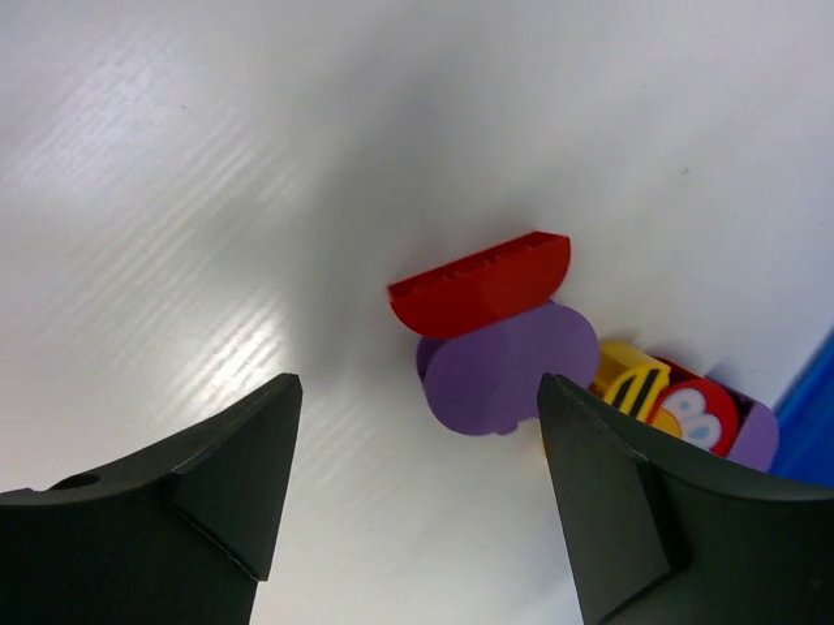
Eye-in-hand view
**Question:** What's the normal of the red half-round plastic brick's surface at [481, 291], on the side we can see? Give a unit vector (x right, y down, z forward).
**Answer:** x=0.08, y=0.16, z=-0.98

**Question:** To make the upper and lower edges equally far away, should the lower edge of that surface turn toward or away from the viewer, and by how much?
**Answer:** turn it 7 degrees toward the viewer

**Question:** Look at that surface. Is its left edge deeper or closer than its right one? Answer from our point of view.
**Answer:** closer

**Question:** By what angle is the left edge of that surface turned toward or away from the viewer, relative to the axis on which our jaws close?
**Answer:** 5 degrees toward

